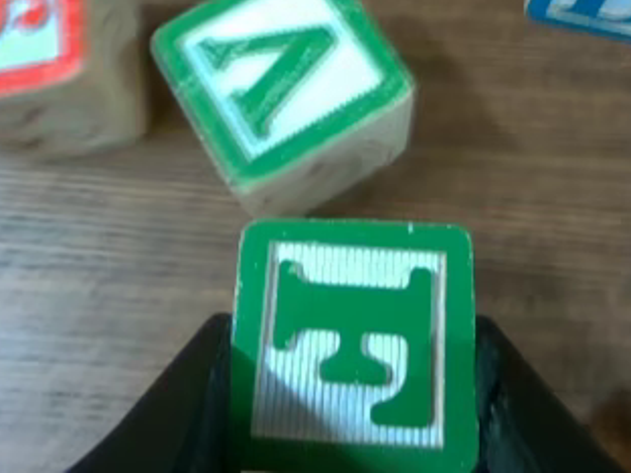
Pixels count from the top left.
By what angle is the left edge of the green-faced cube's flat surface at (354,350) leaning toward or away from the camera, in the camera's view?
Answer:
away by 3°
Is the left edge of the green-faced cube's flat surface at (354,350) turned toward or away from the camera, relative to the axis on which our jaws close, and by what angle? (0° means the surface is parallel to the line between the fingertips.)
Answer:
away by 2°
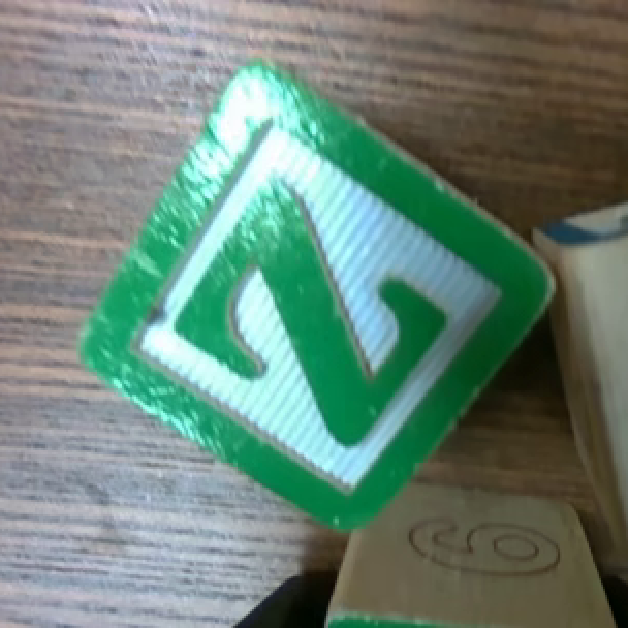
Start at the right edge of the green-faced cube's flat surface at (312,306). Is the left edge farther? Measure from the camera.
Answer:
yep
